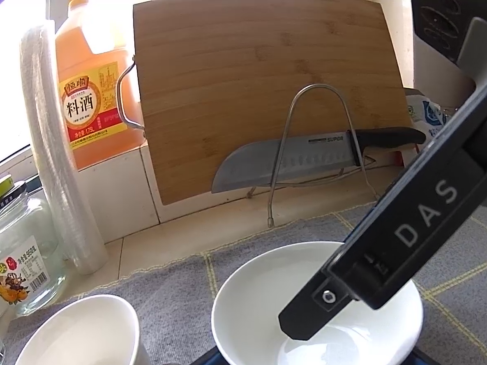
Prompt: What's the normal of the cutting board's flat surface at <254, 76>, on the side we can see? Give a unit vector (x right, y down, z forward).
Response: (0.26, -0.05, -0.97)

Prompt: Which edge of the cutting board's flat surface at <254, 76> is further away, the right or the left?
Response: the right edge

